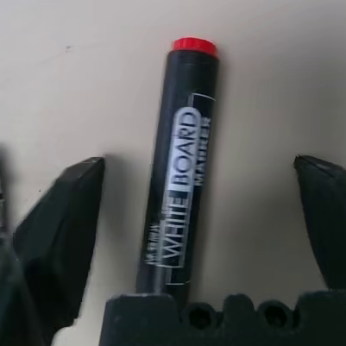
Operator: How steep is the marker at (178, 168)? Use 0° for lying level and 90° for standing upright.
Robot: 2 degrees.
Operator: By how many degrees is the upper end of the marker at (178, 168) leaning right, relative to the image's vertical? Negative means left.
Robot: 8
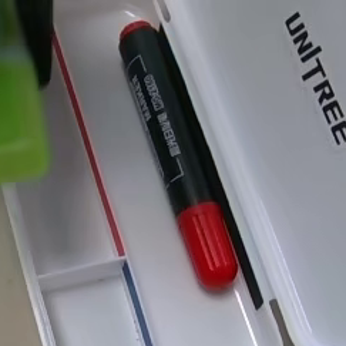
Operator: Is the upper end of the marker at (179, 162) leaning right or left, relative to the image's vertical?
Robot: Left.
